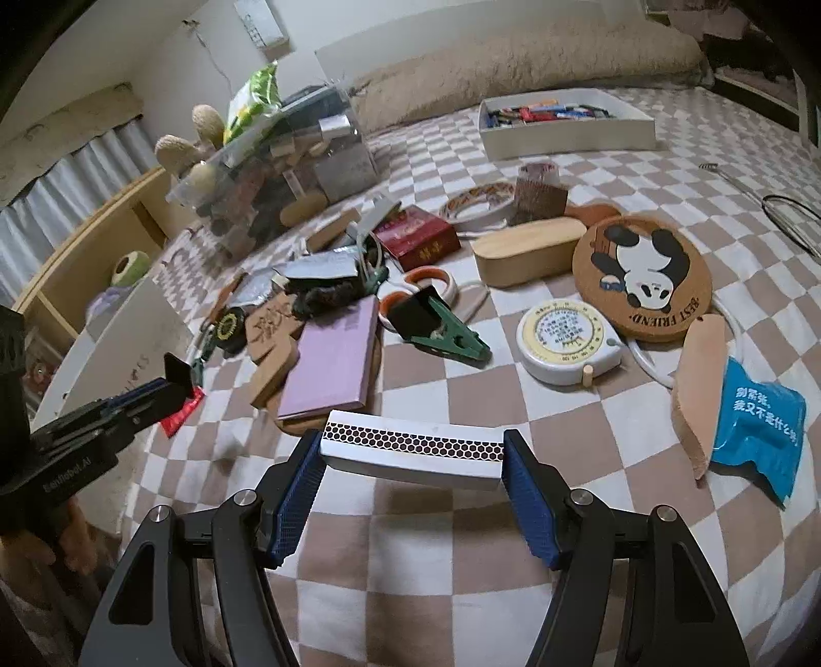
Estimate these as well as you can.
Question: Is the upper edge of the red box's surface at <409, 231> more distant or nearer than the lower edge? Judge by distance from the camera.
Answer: More distant

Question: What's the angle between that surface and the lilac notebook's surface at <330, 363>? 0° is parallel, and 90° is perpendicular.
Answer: 1°

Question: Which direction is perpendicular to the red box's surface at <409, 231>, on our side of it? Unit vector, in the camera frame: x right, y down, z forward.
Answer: [-0.38, -0.63, -0.68]

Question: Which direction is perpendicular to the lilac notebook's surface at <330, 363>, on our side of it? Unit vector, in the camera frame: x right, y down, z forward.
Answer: [-0.37, -0.65, -0.66]

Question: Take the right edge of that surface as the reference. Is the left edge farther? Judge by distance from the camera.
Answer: Yes

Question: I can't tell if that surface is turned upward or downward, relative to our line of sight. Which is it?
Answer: Up

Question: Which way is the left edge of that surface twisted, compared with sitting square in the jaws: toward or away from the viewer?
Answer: Away

